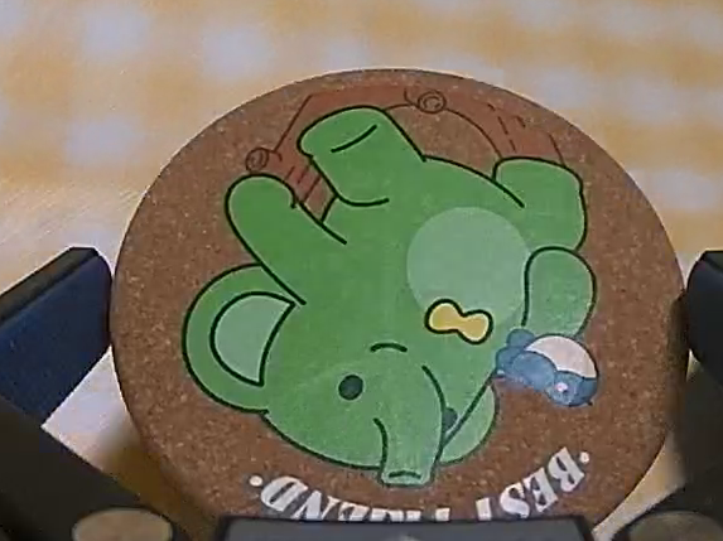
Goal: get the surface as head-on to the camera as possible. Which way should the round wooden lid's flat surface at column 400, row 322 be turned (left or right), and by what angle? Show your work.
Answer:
Normal (right, down, forward): [0.08, -0.28, -0.96]
Result: Turn it 7 degrees left
